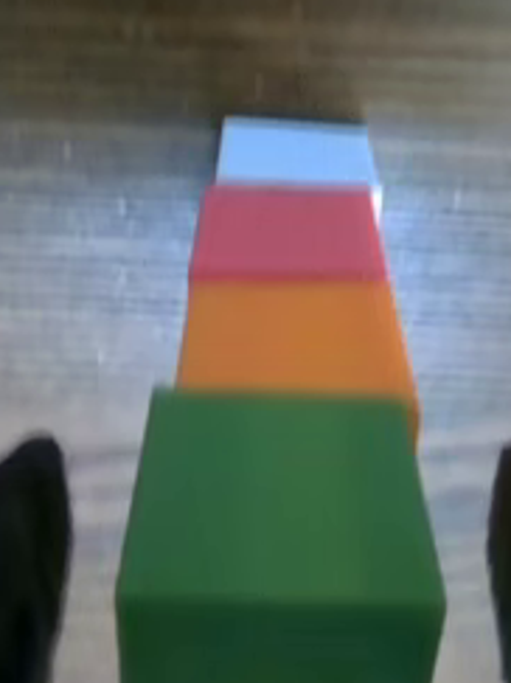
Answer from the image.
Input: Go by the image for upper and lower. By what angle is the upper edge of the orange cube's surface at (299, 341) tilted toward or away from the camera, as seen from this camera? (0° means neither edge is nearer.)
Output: 57 deg away
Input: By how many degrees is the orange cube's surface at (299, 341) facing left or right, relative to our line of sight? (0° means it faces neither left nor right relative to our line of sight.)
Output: 5 deg right
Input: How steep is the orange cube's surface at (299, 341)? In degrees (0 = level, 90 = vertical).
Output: 89 deg
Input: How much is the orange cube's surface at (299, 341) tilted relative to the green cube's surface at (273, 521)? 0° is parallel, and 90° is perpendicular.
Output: 1 deg
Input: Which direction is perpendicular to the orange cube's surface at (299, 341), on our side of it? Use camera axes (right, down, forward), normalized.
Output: (0.03, -0.83, -0.55)
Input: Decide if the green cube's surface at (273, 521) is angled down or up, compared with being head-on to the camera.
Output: up
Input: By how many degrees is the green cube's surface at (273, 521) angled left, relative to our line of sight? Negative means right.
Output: -2
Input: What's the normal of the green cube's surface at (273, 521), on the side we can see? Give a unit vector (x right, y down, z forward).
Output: (0.02, -0.83, -0.56)
